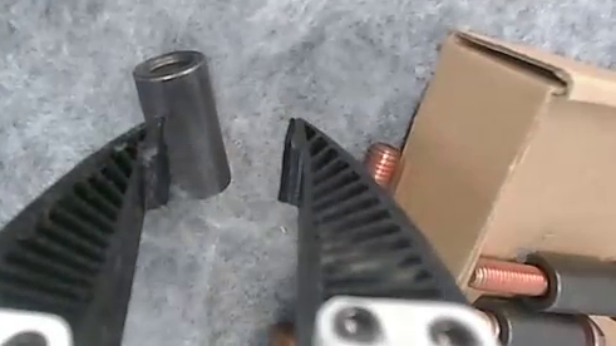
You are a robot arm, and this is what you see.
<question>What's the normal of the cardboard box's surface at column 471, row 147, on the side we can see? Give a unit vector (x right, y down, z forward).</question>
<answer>[-0.85, -0.15, -0.51]</answer>
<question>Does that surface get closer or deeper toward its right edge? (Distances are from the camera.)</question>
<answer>closer</answer>
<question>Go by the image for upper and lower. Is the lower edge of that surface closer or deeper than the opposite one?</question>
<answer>closer</answer>
